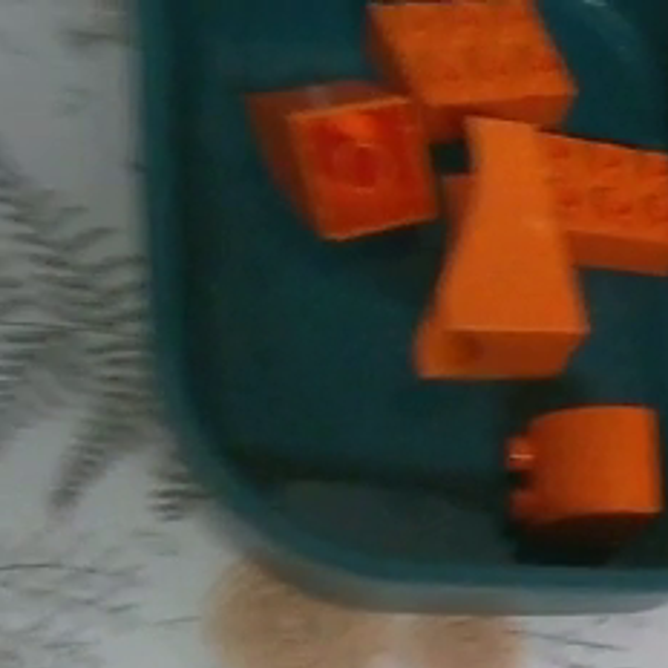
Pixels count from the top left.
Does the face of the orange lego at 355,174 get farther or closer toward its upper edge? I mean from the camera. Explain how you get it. Normal (right, down, forward): (0.19, -0.22, -0.96)
Result: Farther
